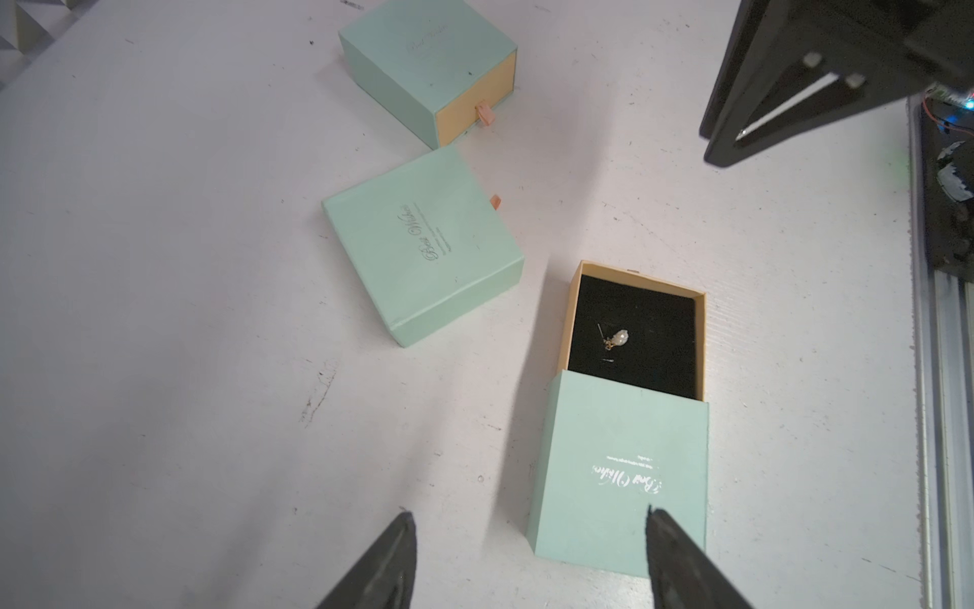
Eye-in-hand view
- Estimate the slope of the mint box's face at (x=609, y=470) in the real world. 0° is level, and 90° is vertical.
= 1 degree.
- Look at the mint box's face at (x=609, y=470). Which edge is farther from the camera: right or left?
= The right edge.
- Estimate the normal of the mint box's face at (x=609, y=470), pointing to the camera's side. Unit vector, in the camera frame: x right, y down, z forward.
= (0.09, -0.29, -0.95)
